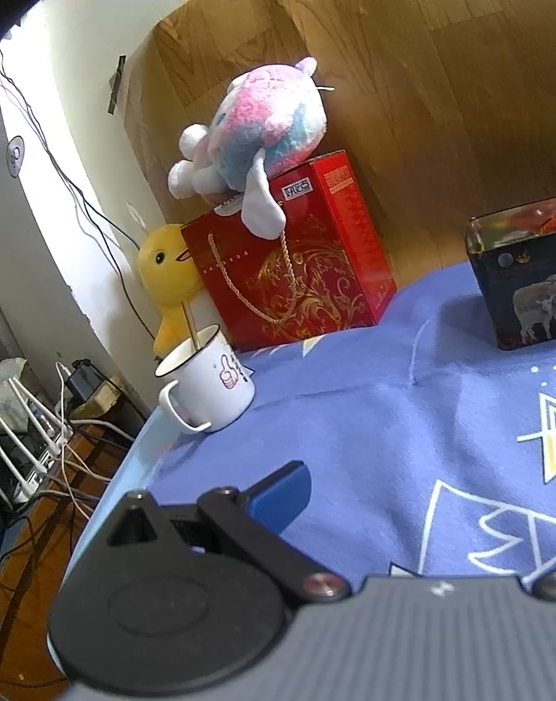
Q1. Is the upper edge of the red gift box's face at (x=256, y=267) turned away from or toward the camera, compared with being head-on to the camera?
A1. Toward

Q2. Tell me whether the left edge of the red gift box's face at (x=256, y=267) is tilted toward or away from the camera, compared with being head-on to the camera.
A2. Away

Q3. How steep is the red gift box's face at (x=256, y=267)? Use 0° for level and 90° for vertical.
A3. 87 degrees

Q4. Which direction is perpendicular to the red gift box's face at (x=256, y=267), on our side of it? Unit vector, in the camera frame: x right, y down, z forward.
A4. [-0.42, 0.54, -0.73]

